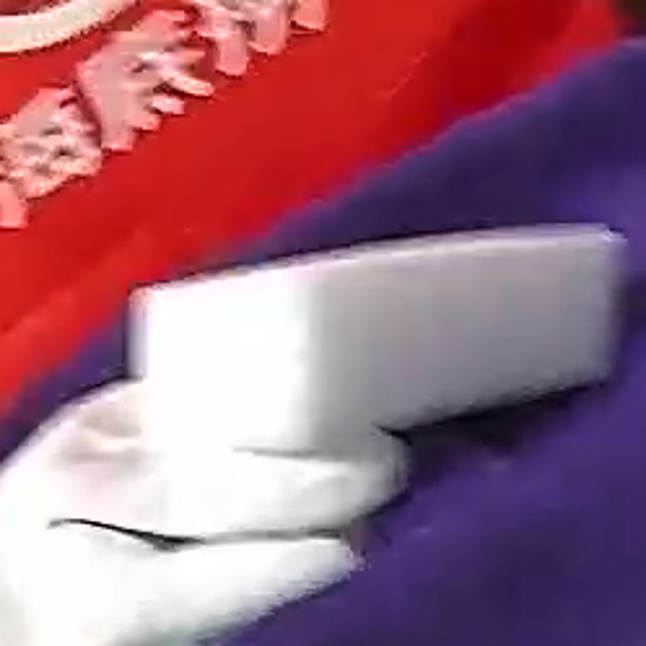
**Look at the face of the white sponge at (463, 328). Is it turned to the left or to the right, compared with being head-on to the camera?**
To the right.

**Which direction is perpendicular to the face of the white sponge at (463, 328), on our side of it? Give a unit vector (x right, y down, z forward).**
(0.60, -0.05, -0.80)

